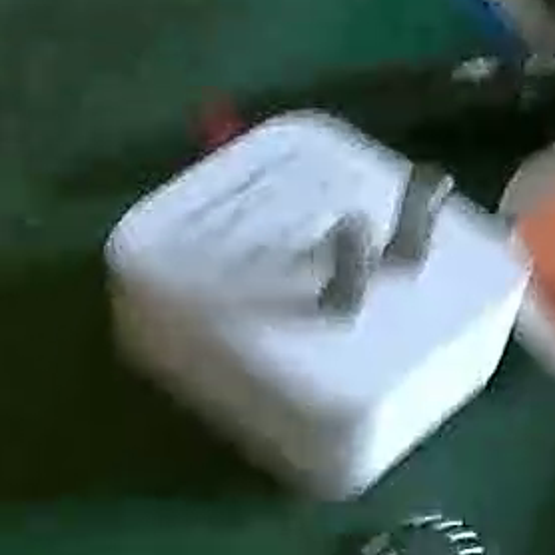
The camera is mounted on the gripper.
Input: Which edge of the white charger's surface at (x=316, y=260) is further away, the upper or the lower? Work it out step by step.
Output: Normal (right, down, forward): (0.05, -0.64, -0.77)
Result: the upper edge
